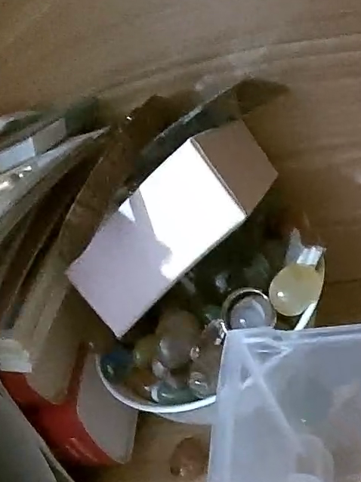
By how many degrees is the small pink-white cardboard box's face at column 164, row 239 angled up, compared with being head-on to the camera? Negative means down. -21
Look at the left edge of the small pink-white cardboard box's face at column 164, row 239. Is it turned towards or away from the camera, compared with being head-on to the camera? away from the camera
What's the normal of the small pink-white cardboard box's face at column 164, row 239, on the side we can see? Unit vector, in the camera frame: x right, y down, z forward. [-0.29, 0.35, -0.89]
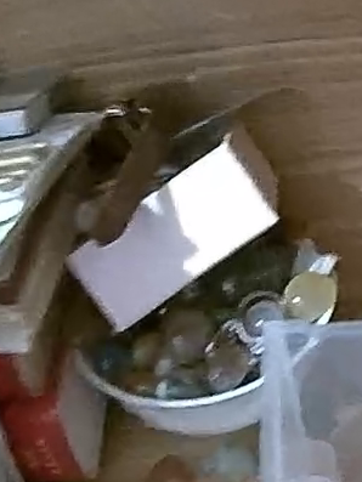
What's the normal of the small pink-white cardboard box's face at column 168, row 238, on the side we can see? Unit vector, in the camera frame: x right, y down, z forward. [-0.08, 0.32, -0.95]
